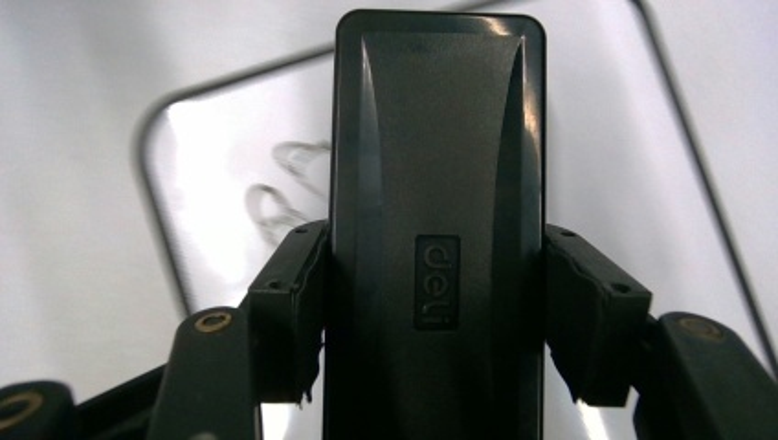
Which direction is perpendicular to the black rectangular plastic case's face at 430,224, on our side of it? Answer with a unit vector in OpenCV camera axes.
[-0.03, -0.05, -1.00]

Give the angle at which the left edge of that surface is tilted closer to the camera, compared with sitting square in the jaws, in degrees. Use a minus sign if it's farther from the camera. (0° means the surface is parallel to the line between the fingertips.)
-2

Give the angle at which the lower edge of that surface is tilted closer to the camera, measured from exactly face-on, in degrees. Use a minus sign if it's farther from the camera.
2

